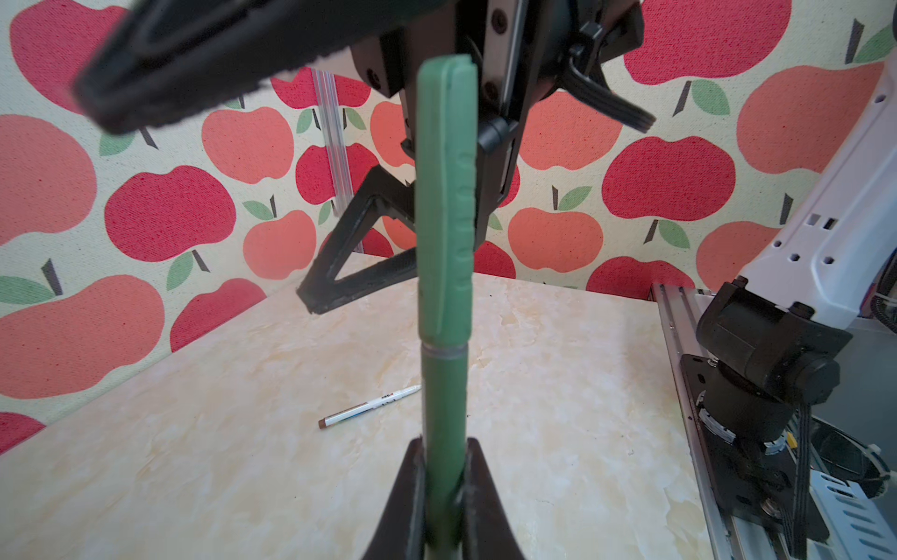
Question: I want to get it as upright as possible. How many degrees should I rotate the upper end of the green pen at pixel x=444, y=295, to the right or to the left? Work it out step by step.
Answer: Ends: upper x=442, y=55; lower x=446, y=558
Axis, lower to upper (right, down, forward): (0.00, -0.96, -0.28)
Up: (-0.05, -0.89, -0.46)
Result: turn it 3° left

